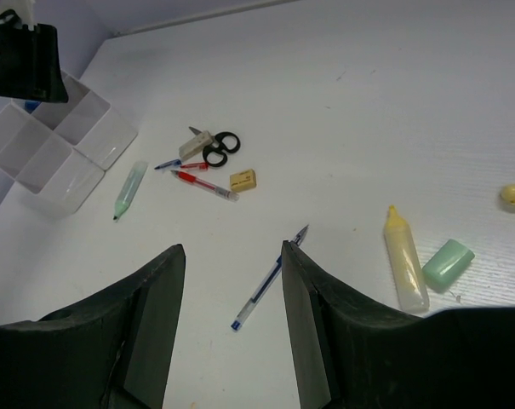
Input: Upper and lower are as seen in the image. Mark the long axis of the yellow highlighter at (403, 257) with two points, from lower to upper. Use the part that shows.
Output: (417, 312) and (389, 206)
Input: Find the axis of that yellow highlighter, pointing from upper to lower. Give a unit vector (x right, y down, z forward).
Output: (0.04, 0.87, -0.49)
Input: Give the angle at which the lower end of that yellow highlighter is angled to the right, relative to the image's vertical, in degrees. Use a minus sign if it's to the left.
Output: 14
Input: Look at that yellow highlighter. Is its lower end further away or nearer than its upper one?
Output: nearer
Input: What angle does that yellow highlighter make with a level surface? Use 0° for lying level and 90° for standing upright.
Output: 1°
